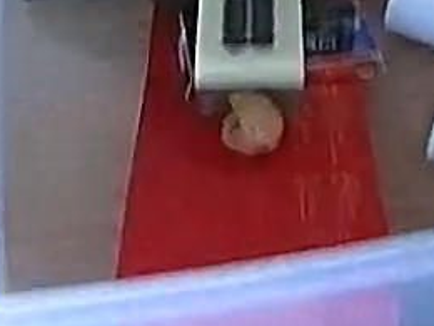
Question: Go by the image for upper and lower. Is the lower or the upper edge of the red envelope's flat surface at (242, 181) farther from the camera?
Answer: The upper edge.

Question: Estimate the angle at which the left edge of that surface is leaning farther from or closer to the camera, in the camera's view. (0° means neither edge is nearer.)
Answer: 0 degrees.

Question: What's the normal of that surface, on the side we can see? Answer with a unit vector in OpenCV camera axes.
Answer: [-0.01, -0.78, -0.63]

